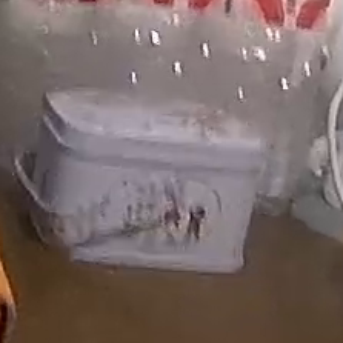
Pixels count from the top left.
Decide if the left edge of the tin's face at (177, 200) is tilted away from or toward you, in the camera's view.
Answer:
Toward
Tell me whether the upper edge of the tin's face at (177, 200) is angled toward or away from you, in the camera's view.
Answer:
Toward
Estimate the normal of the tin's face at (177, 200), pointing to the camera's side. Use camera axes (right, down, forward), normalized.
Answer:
x=0.33, y=0.26, z=-0.91
